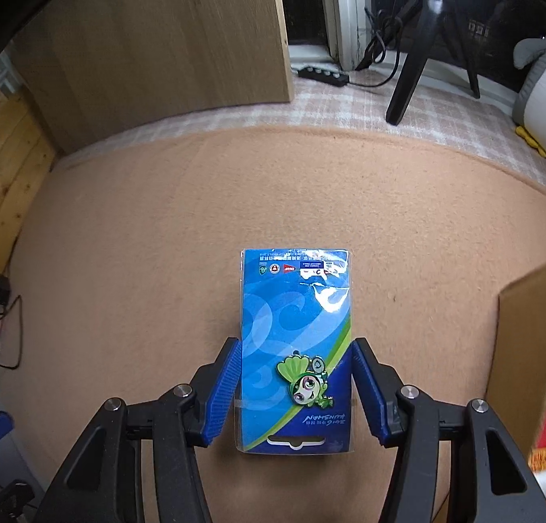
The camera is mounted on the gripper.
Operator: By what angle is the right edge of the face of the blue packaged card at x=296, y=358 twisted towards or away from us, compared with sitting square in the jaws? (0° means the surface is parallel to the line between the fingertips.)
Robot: 1 deg towards us
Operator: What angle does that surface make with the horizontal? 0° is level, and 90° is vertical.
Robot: 7 deg
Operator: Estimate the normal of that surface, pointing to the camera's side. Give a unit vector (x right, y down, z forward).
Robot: (-0.09, -0.35, -0.93)
